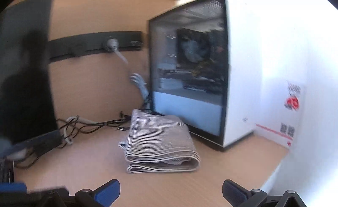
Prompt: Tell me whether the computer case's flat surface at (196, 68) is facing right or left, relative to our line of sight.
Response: left

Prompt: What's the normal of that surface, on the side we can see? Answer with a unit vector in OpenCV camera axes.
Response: x=-0.80, y=0.15, z=-0.57

